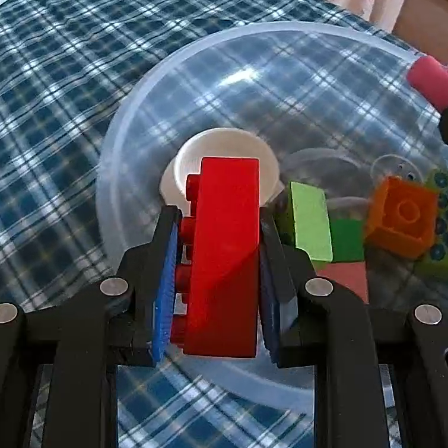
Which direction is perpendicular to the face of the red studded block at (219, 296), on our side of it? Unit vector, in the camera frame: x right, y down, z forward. [0.04, -0.31, -0.95]
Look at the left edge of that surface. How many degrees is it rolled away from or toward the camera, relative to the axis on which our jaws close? 0°
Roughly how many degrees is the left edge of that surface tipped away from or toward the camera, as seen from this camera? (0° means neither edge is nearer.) Toward the camera by 2°
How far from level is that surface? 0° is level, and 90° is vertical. 7°
